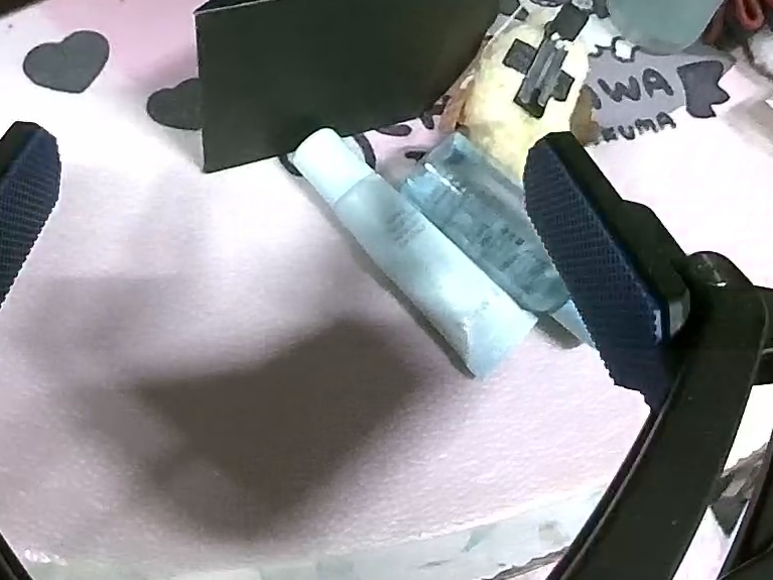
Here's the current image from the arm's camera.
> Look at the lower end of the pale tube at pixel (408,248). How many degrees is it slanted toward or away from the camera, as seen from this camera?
toward by 2°
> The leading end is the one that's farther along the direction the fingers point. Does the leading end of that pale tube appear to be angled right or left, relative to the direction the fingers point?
left
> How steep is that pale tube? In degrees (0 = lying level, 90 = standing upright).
5°
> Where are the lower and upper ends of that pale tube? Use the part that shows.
(509,355) and (308,137)
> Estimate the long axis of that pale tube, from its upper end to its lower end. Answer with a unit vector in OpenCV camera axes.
(0.65, 0.76, 0.00)
